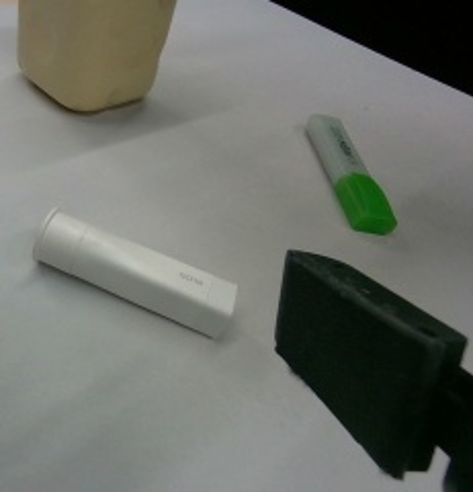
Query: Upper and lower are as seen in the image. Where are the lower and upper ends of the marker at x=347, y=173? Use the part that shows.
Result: x=379, y=235 and x=315, y=113
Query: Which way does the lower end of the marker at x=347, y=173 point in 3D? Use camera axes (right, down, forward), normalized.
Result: (0.13, 0.71, -0.69)
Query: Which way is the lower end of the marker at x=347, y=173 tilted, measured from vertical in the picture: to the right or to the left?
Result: Right.
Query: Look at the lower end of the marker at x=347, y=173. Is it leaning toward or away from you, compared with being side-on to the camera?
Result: Toward.
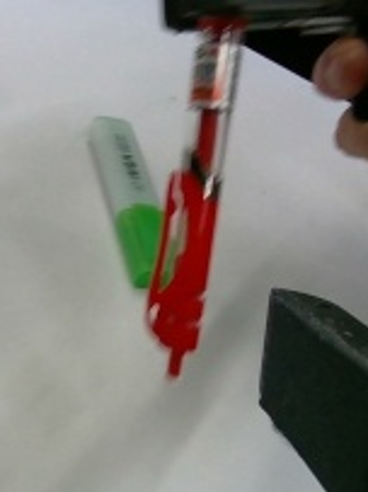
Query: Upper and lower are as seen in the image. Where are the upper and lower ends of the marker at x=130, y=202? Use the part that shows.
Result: x=106, y=115 and x=152, y=285
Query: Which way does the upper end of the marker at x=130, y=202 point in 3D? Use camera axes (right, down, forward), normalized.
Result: (-0.24, -0.72, 0.65)
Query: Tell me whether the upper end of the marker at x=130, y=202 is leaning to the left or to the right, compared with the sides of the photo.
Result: Left.
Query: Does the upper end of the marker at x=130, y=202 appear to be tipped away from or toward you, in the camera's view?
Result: Away.
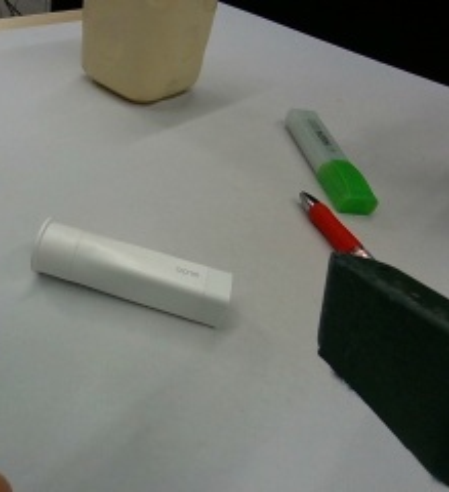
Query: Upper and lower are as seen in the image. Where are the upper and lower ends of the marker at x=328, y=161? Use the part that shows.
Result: x=293, y=108 and x=365, y=215
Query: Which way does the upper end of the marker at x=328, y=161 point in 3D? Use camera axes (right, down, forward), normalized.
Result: (-0.20, -0.69, 0.70)
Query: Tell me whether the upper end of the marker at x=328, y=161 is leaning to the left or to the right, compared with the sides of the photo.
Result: Left.
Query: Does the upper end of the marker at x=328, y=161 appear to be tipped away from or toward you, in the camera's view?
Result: Away.
